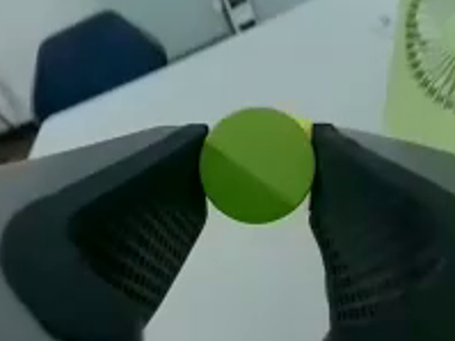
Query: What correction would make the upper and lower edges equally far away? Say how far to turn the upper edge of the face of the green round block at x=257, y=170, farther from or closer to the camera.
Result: turn it farther from the camera by 21°
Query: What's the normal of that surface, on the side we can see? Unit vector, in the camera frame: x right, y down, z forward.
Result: x=-0.19, y=0.35, z=-0.92
